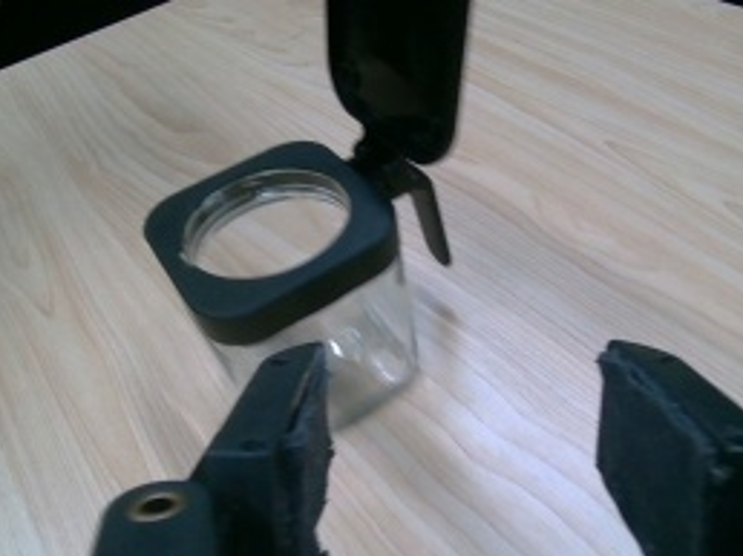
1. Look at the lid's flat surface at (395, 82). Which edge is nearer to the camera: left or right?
Right.
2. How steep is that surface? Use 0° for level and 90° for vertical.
83°.
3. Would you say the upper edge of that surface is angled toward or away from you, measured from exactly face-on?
Toward.
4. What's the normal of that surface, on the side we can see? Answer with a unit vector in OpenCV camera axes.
[-0.75, 0.47, -0.48]
